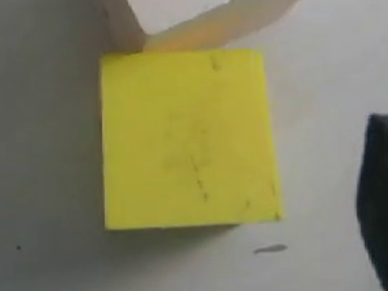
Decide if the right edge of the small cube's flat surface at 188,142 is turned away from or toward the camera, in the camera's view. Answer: away from the camera
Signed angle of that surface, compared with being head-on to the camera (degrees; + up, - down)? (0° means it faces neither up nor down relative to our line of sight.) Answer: 8
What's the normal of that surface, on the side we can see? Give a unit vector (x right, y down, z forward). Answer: x=0.15, y=-0.14, z=-0.98
